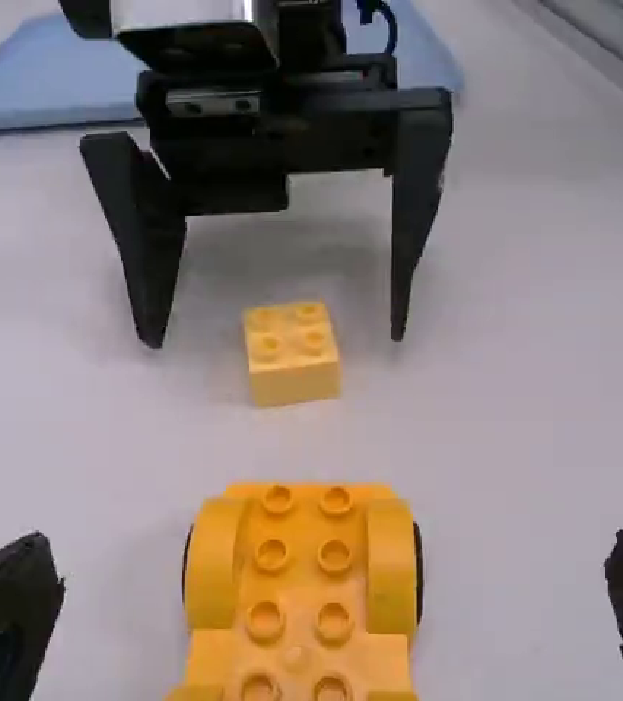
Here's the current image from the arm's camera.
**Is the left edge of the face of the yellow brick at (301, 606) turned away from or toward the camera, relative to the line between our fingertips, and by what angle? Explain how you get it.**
Normal (right, down, forward): x=-0.01, y=-0.72, z=-0.69
Line between the fingertips: x=1.00, y=-0.01, z=-0.04
Result: 1° toward the camera

